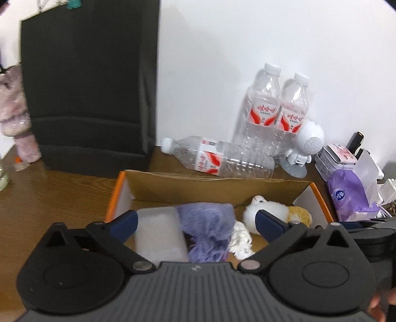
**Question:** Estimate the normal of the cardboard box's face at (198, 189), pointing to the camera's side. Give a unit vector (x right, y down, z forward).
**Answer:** (0.04, 0.62, -0.78)

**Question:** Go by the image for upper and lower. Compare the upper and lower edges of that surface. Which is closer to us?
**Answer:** The upper edge.

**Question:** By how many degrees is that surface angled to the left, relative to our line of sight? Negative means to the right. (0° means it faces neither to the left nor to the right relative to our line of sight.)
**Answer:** -3

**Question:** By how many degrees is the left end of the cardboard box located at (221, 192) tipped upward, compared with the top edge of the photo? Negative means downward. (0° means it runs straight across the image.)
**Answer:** 2

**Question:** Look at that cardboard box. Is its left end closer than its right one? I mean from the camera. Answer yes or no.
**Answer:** Yes.

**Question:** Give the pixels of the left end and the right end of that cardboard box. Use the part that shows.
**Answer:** (106, 185) and (334, 192)

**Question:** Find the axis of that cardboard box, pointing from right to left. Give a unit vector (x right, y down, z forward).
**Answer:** (-1.00, -0.06, -0.07)

